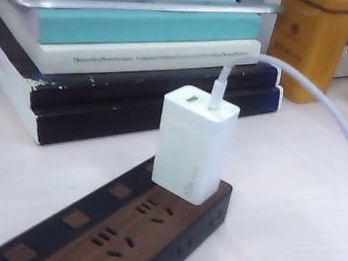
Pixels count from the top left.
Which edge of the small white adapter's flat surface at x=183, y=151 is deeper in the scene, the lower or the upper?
Lower
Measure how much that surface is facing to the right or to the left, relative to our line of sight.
34 degrees left
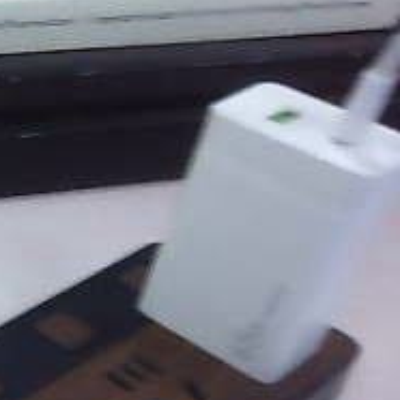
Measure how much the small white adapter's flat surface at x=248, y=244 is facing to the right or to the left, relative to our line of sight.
26 degrees left
